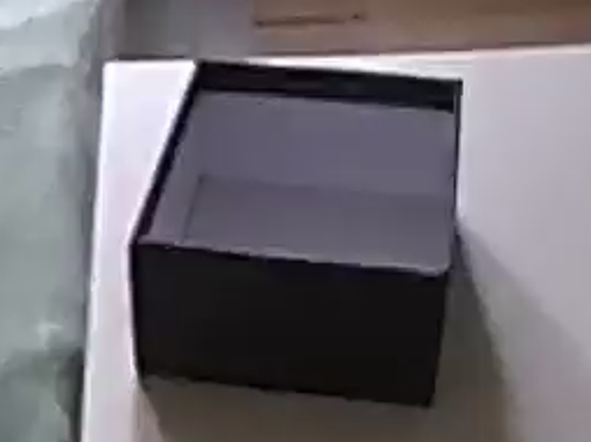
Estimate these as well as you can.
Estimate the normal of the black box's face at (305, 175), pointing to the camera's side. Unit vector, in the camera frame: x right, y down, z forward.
[-0.07, -0.81, -0.58]
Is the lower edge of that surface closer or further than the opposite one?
Closer.
